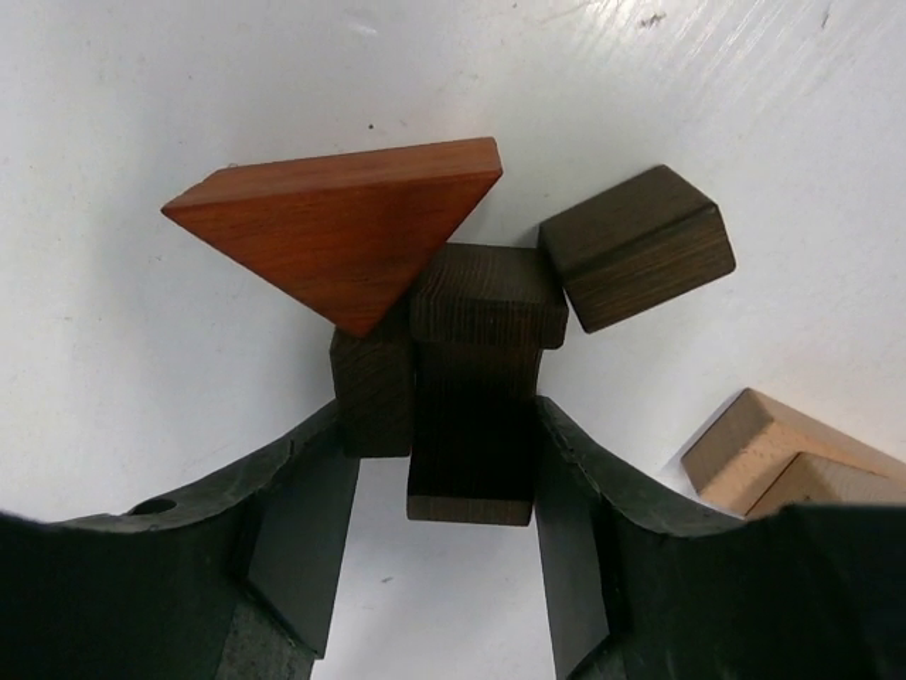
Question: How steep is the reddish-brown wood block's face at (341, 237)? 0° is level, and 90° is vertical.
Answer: 4°.

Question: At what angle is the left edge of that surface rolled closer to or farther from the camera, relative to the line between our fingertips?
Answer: Closer to the camera by 4°.

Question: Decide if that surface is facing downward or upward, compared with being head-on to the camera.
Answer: Downward.

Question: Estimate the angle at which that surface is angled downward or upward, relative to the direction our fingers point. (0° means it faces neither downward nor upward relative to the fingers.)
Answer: Upward by 17°.

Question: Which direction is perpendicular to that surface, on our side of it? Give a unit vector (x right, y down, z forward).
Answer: [0.05, 0.55, -0.84]

